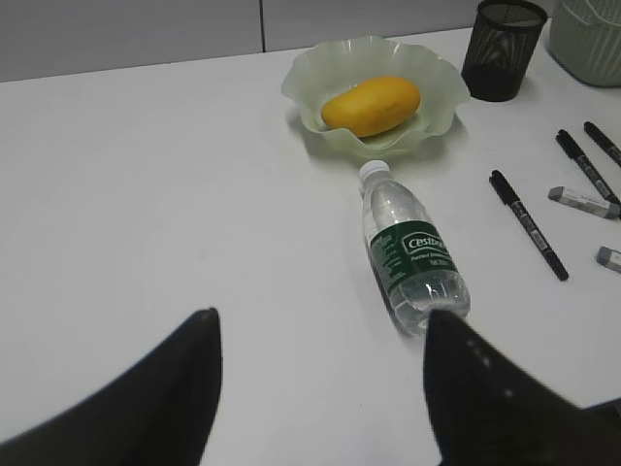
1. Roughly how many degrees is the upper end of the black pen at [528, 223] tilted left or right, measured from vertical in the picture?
Left by 34 degrees.
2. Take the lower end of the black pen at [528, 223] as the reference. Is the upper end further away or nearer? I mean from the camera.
Further away.
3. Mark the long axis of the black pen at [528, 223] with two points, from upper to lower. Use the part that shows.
[492, 171] and [566, 279]
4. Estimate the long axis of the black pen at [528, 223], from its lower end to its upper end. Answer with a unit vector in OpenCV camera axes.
x=-0.20, y=-0.75, z=0.62
